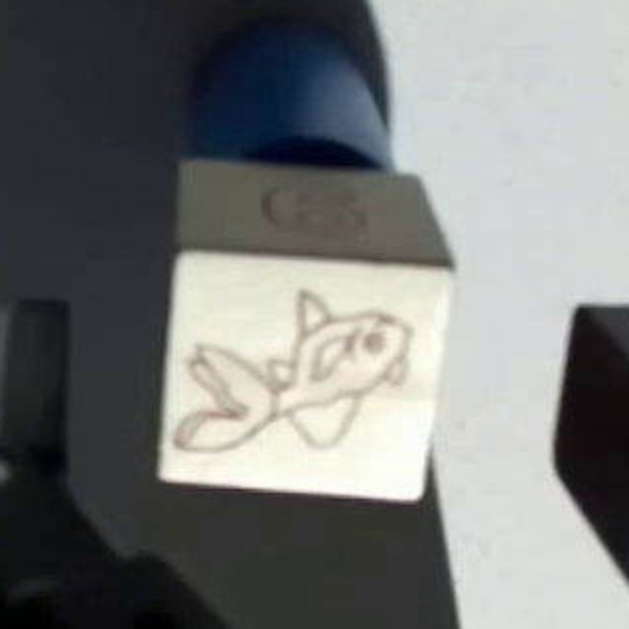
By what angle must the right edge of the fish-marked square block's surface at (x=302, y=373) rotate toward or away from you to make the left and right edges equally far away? Turn it 5° toward me
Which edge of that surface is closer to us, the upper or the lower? Upper
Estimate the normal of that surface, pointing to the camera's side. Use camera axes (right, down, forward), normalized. [0.08, 0.43, -0.90]
